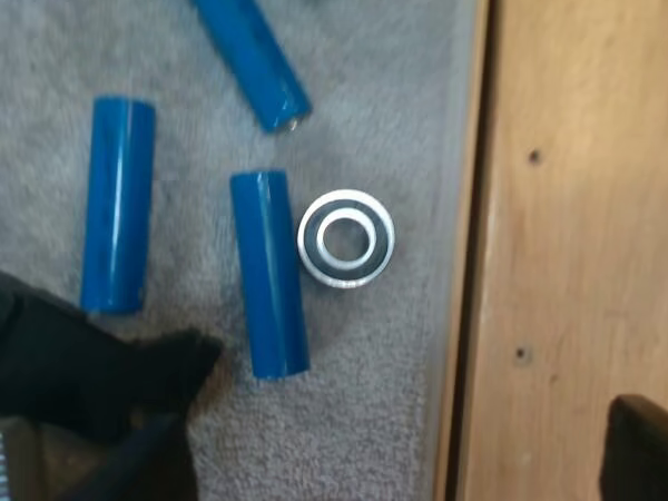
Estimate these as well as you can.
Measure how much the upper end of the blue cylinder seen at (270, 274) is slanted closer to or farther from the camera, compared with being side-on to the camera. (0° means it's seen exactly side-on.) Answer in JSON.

{"direction": "none", "degrees": 0}

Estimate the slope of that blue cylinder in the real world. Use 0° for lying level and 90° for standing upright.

0°.

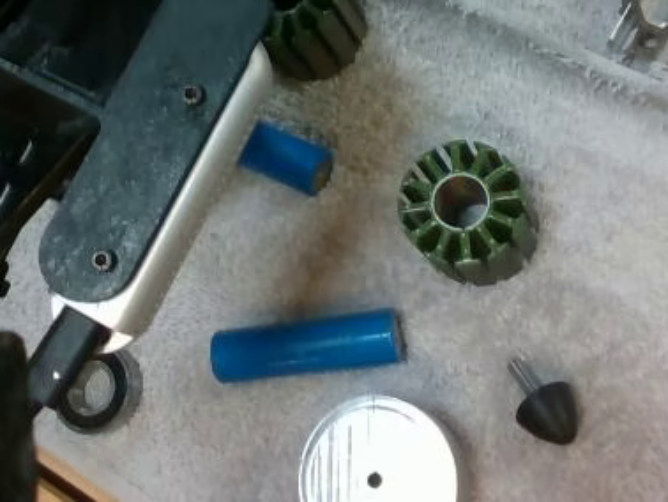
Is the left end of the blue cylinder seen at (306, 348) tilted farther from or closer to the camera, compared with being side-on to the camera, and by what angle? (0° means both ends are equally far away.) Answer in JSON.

{"direction": "farther", "degrees": 17}

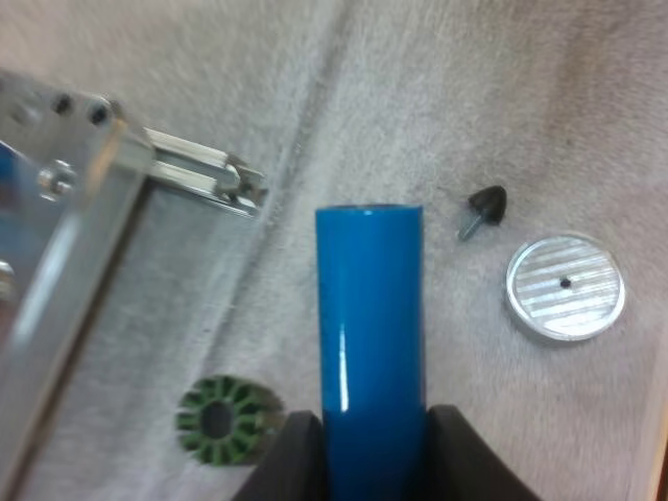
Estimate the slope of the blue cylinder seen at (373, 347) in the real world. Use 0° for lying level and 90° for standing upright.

18°.

